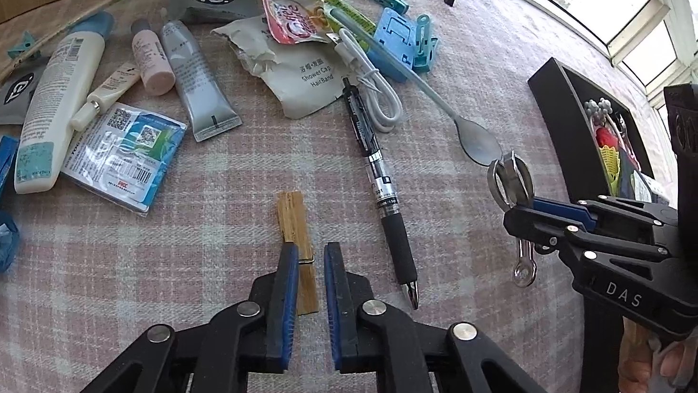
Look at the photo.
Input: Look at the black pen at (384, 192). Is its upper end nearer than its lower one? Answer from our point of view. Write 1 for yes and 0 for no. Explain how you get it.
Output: Ends: upper (346, 77); lower (414, 309)
Axis, lower to upper (right, down, forward): (-0.26, -0.95, 0.19)
Result: 0
